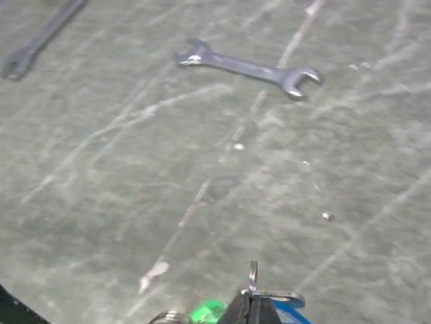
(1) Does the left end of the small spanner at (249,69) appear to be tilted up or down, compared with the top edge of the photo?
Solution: Up
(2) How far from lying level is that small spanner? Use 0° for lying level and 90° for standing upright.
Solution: 1 degree
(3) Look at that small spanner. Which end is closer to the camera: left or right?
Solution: Right
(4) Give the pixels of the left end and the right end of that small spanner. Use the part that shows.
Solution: (175,48) and (320,89)
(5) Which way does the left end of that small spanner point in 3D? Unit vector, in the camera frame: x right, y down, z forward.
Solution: [-0.70, -0.30, 0.65]
